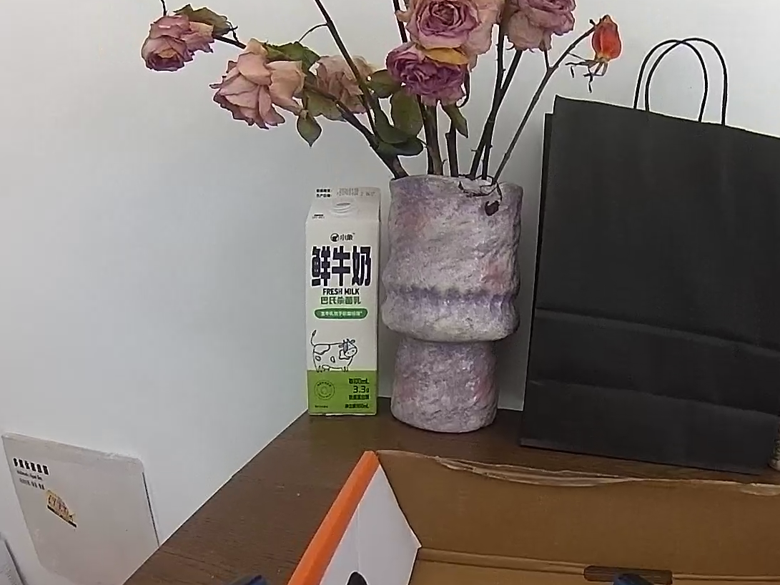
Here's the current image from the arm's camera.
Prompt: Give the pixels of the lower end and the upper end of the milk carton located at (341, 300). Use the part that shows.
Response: (339, 414) and (347, 187)

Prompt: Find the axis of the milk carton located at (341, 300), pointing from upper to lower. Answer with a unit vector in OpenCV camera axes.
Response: [-0.05, 0.99, 0.11]

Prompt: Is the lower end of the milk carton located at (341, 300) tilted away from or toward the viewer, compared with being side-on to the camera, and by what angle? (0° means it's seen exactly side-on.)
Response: away by 8°

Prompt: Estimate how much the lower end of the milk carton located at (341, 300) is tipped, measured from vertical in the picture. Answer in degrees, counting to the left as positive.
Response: 2

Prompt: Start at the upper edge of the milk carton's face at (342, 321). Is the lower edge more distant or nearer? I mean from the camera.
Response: more distant

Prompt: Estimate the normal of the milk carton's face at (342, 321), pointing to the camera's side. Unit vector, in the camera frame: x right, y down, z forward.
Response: [-0.02, 0.11, -0.99]

